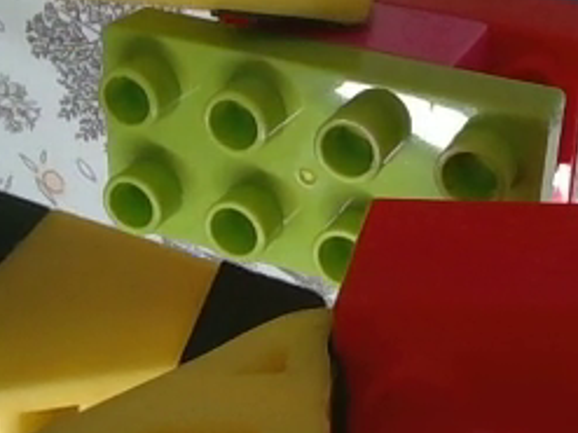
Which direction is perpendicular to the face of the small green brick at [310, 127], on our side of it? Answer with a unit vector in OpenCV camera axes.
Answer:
(-0.43, 0.44, -0.79)
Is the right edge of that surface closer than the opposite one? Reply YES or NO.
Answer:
YES
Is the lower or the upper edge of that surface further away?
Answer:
lower
